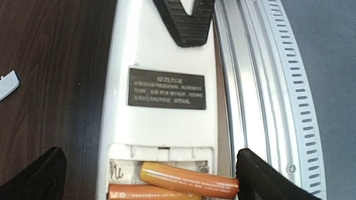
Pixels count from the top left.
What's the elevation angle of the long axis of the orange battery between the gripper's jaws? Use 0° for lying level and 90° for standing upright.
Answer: 8°.
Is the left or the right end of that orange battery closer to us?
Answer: Left.
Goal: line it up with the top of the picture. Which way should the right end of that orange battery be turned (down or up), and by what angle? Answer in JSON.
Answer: {"turn": "up", "degrees": 11}
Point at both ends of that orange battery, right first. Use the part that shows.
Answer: (238,188) and (141,170)
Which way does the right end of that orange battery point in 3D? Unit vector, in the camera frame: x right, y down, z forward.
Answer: (0.96, 0.26, 0.12)
